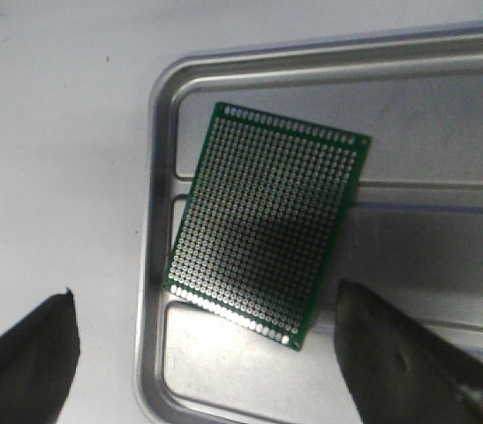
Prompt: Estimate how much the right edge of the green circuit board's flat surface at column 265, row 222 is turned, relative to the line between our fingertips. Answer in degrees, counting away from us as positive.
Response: -23

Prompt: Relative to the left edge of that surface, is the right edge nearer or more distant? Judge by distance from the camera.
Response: nearer

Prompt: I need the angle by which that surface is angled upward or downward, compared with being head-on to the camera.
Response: 0 deg

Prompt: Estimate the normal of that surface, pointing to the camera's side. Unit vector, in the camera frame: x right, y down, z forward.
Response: x=-0.32, y=-0.02, z=-0.95

